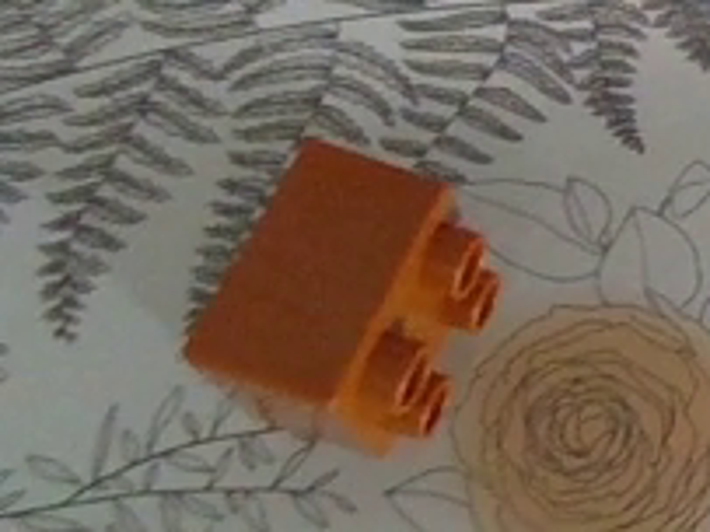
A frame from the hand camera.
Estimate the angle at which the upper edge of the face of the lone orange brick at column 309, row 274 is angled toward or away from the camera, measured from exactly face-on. away by 21 degrees
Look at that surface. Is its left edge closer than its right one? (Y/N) N
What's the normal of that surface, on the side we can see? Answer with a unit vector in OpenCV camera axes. [-0.26, -0.35, -0.90]
